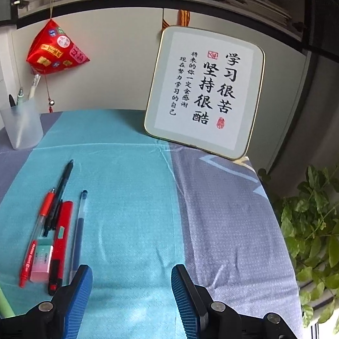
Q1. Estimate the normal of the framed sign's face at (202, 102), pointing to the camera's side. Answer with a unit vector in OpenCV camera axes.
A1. x=-0.18, y=0.17, z=-0.97

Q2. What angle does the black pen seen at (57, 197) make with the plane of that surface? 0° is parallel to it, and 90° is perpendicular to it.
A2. 57 degrees.

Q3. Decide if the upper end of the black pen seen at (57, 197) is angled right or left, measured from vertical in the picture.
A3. Right.

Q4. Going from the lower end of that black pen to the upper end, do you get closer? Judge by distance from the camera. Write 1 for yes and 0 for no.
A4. 0

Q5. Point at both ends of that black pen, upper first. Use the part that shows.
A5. (72, 159) and (44, 236)

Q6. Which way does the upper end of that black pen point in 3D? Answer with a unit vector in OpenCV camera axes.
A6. x=-0.11, y=-0.61, z=0.79

